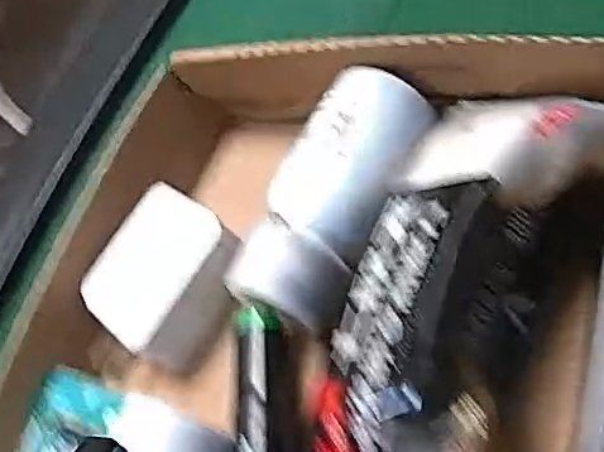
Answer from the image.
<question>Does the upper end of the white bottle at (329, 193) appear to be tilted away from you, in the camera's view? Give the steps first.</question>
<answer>Ends: upper (388, 72); lower (271, 313)
Axis, lower to upper (right, down, forward): (0.42, -0.88, 0.21)
Result: yes</answer>
